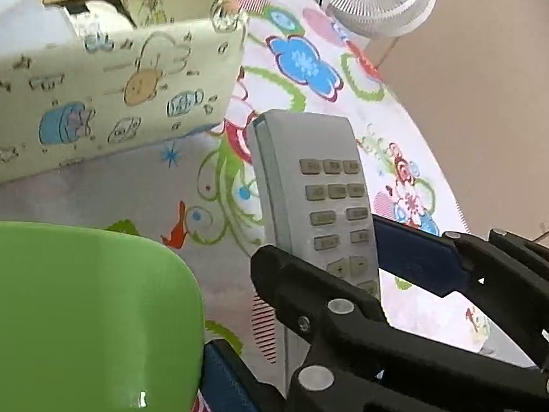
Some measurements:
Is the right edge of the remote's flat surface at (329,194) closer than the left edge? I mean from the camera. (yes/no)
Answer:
No.
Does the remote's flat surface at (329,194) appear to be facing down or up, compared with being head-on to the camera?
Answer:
Up.
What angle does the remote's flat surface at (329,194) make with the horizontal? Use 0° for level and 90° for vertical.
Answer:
15 degrees.
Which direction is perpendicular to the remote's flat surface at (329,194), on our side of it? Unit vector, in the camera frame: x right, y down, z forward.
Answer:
[0.59, -0.18, -0.79]
